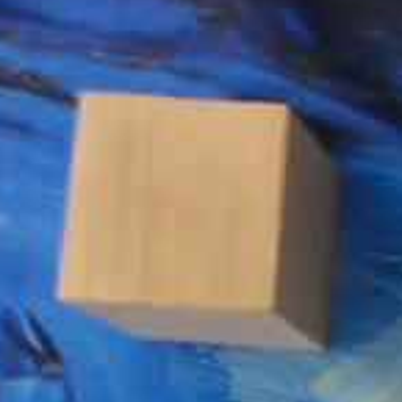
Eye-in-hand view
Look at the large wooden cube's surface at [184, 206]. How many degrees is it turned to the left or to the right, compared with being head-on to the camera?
20 deg to the left.
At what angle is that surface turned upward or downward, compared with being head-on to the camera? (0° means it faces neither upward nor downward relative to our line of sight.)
19 deg upward.
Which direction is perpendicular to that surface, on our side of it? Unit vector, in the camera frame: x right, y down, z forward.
(-0.31, -0.31, -0.90)
